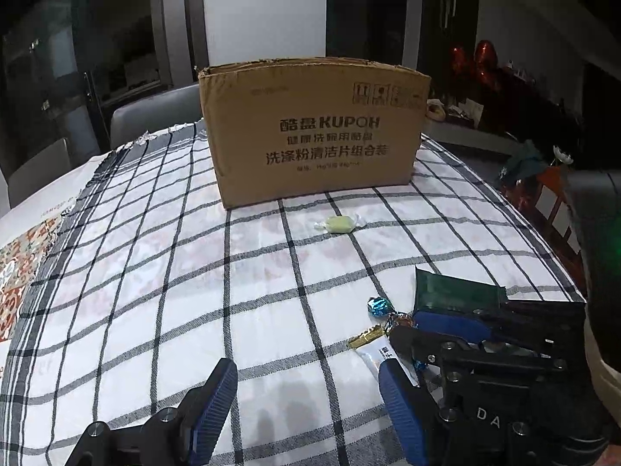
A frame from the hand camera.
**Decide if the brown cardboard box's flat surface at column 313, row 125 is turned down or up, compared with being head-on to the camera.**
down

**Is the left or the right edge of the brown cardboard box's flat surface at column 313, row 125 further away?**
the right edge

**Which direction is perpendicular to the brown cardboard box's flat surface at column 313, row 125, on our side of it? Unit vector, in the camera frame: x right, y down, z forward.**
x=0.28, y=0.65, z=-0.71

